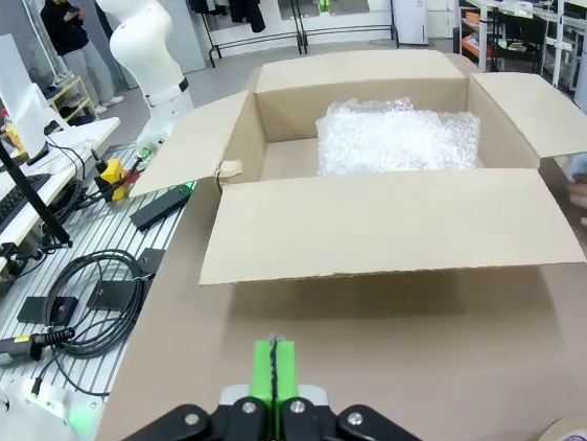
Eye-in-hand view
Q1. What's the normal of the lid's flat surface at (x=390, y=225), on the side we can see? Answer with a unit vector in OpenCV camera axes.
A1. x=-0.16, y=-0.72, z=-0.67

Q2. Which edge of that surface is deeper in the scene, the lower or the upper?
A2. the upper edge

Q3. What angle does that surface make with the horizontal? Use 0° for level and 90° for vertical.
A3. 1 degree

